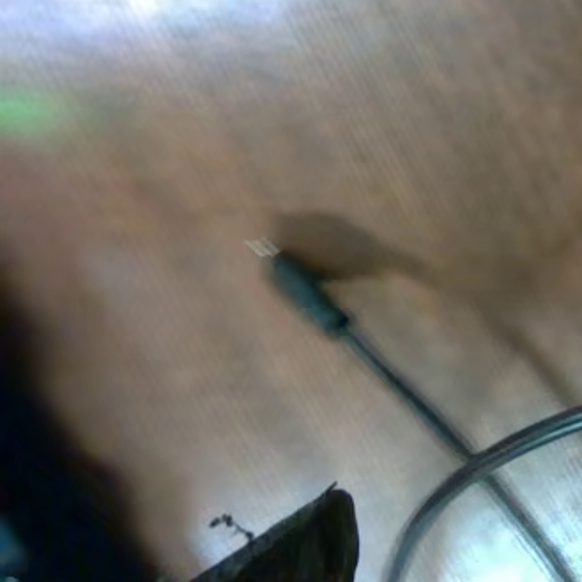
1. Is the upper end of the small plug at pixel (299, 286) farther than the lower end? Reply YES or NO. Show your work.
Ends: upper (254, 235); lower (341, 333)
Axis, lower to upper (right, down, forward): [-0.59, -0.73, 0.33]
Result: YES
